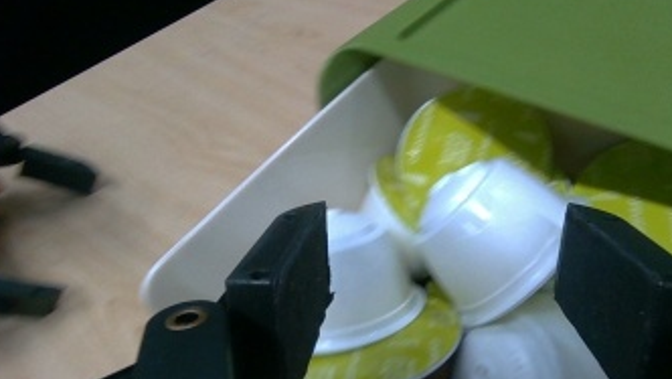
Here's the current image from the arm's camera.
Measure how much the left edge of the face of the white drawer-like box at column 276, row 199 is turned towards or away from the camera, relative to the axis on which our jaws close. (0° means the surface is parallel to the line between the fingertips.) towards by 51 degrees
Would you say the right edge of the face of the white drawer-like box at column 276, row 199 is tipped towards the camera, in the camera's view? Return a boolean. false
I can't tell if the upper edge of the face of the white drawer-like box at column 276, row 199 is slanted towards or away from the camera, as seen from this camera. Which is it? towards
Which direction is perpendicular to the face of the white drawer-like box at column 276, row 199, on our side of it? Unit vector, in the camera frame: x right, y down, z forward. [0.69, 0.28, -0.67]
